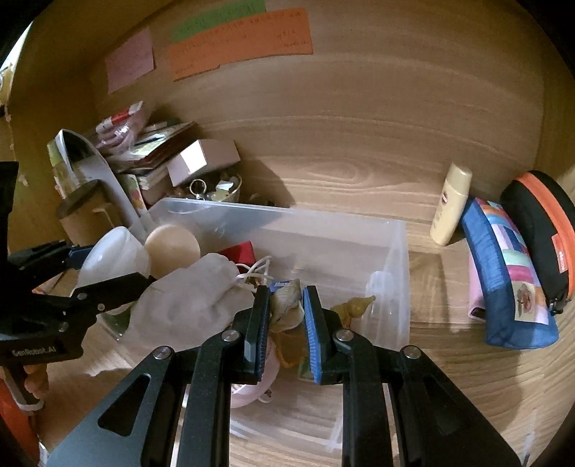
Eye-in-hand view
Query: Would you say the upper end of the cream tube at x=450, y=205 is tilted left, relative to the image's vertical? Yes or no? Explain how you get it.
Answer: Ends: upper x=460, y=165; lower x=437, y=244
Result: No.
